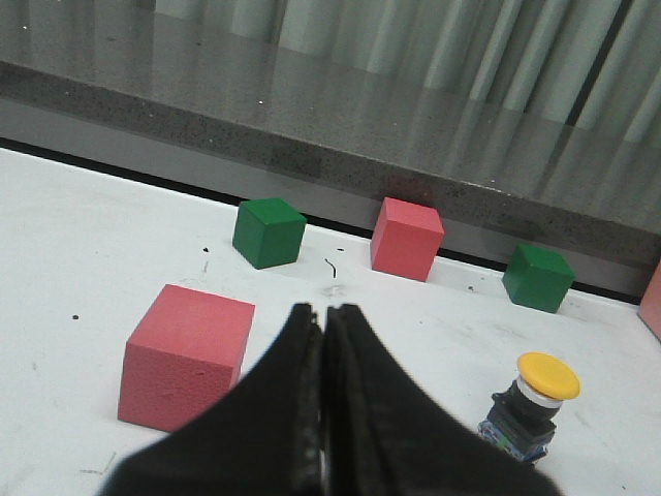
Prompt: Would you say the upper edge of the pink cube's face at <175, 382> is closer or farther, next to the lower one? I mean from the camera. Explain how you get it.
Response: Normal (right, down, forward): [-0.06, 0.45, -0.89]
Result: closer

